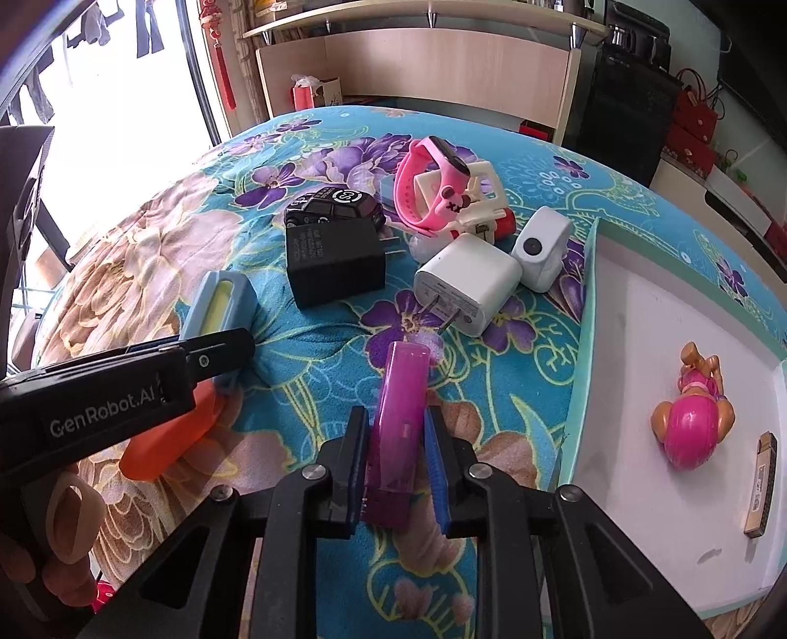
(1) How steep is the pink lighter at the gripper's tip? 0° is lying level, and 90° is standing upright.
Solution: 1°
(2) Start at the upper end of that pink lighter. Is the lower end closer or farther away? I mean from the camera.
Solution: closer
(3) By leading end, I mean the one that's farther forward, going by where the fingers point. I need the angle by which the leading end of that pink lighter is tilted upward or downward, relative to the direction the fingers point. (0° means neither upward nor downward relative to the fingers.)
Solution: upward by 45°
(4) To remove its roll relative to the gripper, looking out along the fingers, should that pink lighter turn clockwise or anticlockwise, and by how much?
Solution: turn it anticlockwise by 13°
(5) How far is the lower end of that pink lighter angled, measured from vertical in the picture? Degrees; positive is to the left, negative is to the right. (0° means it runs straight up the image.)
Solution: 9
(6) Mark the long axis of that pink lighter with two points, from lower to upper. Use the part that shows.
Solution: [381, 527] and [411, 342]
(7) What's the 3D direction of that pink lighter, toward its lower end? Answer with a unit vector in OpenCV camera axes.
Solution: [-0.16, 0.82, -0.55]
